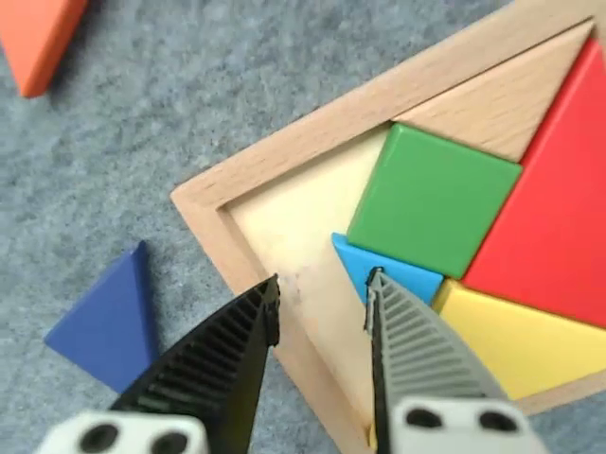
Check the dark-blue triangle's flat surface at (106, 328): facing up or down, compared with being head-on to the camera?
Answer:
down
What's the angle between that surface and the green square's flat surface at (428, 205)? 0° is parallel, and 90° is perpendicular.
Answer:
2°
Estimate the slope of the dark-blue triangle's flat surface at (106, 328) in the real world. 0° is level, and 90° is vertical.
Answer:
1°
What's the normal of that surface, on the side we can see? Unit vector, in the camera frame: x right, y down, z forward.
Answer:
x=-0.03, y=0.42, z=-0.91
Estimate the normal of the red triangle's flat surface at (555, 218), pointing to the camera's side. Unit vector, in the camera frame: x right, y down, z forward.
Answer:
x=-0.05, y=0.40, z=-0.91
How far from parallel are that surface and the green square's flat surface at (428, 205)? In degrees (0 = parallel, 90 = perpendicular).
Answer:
2°
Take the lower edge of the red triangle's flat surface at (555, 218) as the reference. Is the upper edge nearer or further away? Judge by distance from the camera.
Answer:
nearer
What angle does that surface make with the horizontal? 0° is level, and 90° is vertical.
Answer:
1°
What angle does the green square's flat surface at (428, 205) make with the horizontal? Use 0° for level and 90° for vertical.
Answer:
2°
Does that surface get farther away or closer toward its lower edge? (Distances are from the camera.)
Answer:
farther away
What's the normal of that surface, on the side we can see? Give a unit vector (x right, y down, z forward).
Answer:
x=-0.06, y=0.43, z=-0.90
